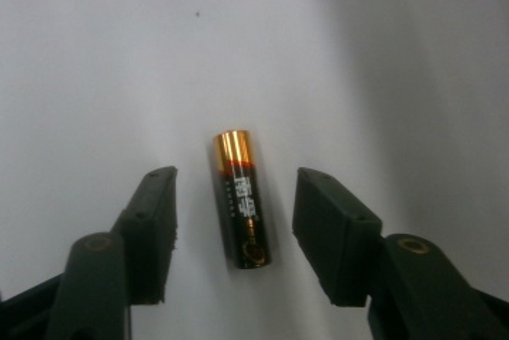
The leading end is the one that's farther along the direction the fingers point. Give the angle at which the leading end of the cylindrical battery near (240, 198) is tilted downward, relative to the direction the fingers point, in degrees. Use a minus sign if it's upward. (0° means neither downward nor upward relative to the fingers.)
-66
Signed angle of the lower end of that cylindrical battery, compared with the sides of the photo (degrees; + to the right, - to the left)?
7
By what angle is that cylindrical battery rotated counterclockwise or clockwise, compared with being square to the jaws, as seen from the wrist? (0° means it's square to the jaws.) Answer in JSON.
{"direction": "CCW", "degrees": 7}
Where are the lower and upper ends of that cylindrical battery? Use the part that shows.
(248, 268) and (231, 130)
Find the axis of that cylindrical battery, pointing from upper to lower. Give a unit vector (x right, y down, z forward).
[0.13, 0.99, -0.09]
